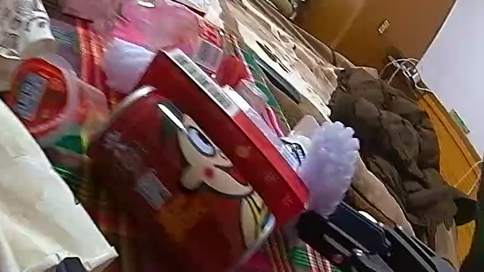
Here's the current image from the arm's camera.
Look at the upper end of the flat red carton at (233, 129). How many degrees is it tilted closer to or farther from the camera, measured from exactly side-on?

Closer to the camera by 1 degree.

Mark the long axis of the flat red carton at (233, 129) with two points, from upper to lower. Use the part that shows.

(156, 54) and (300, 212)

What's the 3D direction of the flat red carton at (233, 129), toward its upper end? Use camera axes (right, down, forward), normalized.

(-0.70, -0.71, -0.05)

